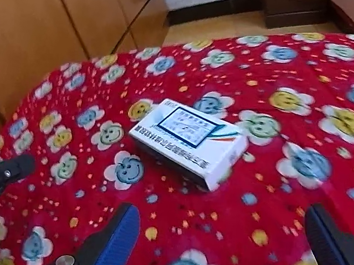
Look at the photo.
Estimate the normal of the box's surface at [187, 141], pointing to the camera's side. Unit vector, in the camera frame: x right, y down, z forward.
x=-0.31, y=-0.67, z=-0.68
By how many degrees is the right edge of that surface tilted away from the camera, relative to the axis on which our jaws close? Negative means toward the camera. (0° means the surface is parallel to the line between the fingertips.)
-11
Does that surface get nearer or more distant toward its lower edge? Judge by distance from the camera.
Nearer
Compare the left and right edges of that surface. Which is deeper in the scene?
Left
